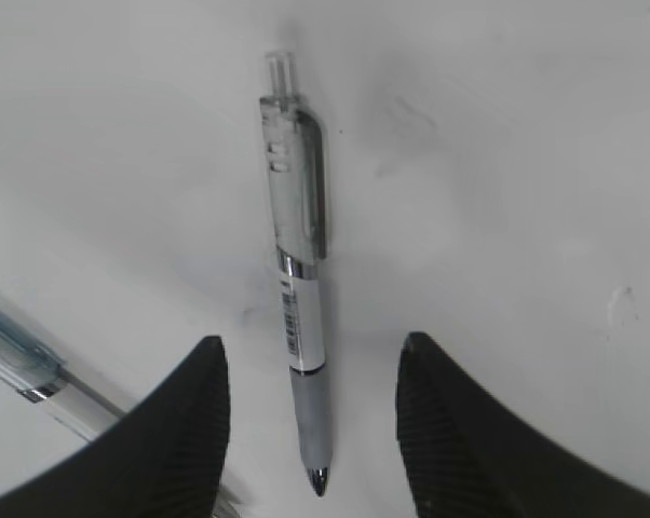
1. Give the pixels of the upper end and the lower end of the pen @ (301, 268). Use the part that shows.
(285, 51) and (317, 496)
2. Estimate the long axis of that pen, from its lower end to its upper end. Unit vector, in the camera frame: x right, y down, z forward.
x=-0.05, y=-0.92, z=-0.39
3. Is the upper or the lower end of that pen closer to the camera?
upper
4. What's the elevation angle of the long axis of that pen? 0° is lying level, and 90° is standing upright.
2 deg
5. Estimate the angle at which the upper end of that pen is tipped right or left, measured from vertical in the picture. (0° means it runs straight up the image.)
4 deg left
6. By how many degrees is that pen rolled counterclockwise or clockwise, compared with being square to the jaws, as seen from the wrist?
4 deg counterclockwise
